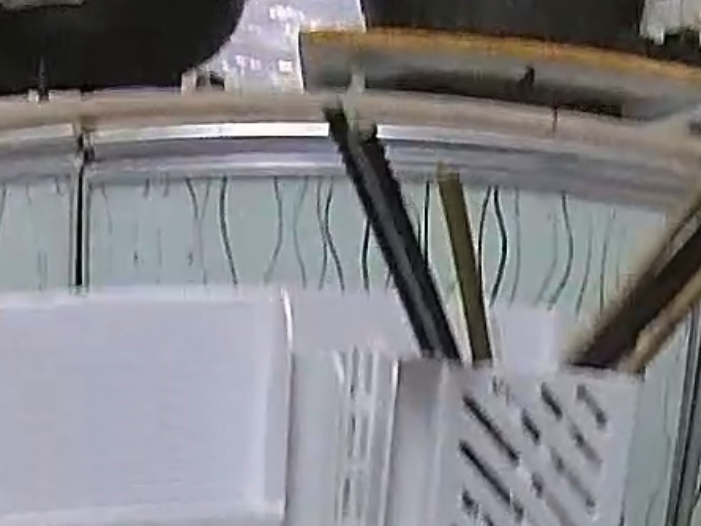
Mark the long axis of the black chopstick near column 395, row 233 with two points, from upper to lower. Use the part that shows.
column 340, row 104 and column 447, row 365
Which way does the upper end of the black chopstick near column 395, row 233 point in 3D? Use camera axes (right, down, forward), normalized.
(-0.36, -0.85, -0.38)
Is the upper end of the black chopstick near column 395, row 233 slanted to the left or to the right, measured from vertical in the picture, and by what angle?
left by 22 degrees
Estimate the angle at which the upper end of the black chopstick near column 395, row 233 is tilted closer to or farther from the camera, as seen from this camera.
closer by 22 degrees
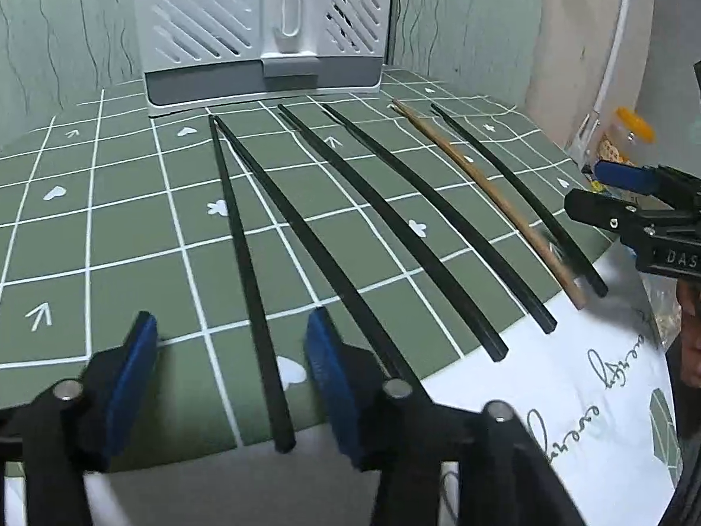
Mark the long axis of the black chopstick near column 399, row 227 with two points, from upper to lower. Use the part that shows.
column 279, row 107 and column 503, row 358
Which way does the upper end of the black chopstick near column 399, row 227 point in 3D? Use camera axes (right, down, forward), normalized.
(-0.51, -0.69, 0.51)
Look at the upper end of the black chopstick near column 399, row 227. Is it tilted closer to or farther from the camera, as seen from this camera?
farther
